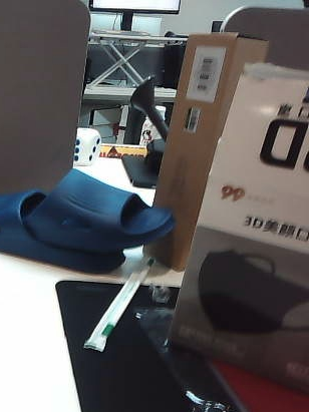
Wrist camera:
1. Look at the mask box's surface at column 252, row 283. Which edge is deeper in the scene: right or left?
the left edge
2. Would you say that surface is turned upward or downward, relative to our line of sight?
downward
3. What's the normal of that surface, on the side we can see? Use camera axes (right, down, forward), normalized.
[-0.34, 0.20, -0.92]
